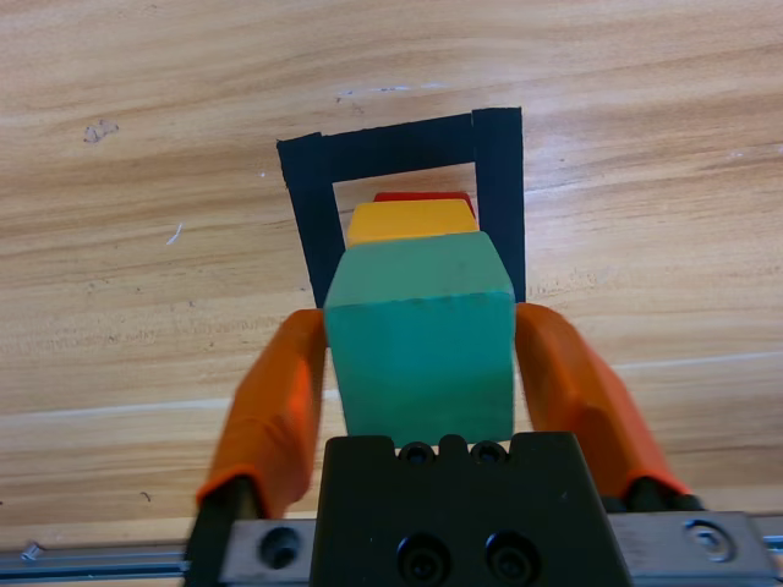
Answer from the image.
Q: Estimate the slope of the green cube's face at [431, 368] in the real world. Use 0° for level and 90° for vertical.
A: 5°
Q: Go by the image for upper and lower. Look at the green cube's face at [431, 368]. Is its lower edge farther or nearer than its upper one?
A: Farther
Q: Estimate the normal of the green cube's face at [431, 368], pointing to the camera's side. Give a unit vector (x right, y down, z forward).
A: (0.01, 0.37, -0.93)
